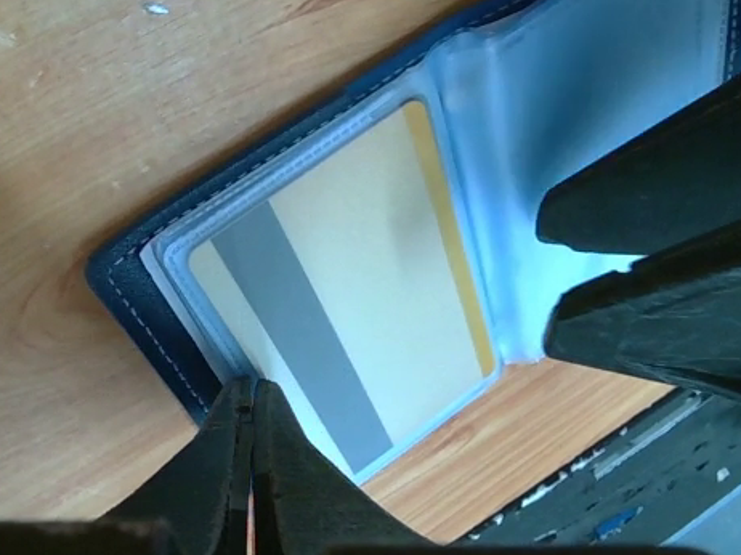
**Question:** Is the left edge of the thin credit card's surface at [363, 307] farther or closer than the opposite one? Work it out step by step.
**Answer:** Normal (right, down, forward): (0.55, 0.44, -0.72)
Result: Closer.

